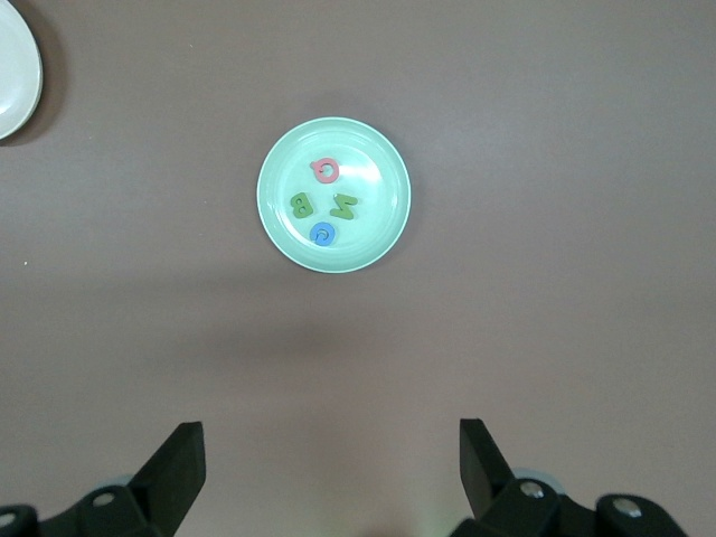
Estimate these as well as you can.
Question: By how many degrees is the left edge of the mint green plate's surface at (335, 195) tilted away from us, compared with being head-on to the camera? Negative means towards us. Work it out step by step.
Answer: Normal (right, down, forward): (-0.02, 0.16, -0.99)
Result: 4

